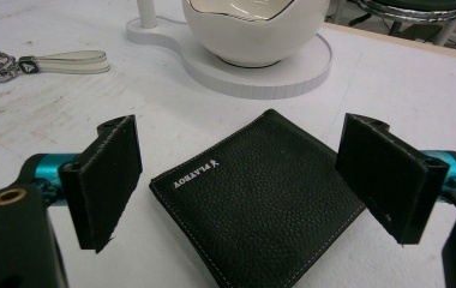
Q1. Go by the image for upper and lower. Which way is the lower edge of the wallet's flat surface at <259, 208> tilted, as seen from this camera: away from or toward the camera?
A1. toward

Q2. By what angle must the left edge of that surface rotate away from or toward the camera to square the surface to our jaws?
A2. turn it 1° toward the camera

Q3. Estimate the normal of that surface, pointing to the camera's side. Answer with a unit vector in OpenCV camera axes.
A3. (0.02, -0.70, -0.72)

